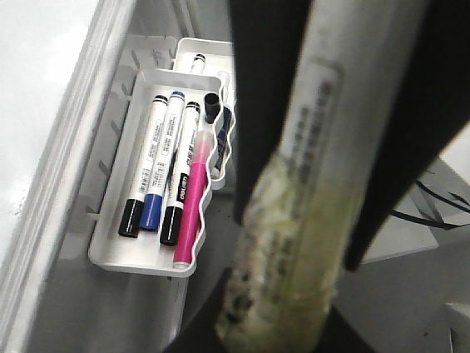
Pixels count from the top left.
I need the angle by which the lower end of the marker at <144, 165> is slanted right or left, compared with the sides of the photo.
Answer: left by 15 deg
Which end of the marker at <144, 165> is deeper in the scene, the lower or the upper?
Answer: the upper end
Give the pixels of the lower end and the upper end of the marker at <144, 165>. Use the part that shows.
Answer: <125, 236> and <162, 95>
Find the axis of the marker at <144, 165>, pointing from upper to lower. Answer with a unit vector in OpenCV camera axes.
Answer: (-0.14, 0.89, -0.43)
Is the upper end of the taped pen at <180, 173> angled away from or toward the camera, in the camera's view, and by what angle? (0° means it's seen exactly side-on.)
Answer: away from the camera by 29 deg
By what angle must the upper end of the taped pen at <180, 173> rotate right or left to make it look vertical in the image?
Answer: turn it left by 10 deg
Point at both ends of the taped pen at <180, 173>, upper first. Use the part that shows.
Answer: <193, 101> and <167, 245>
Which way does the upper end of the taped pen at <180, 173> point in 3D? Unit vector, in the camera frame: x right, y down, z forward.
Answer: (0.09, -0.87, 0.48)
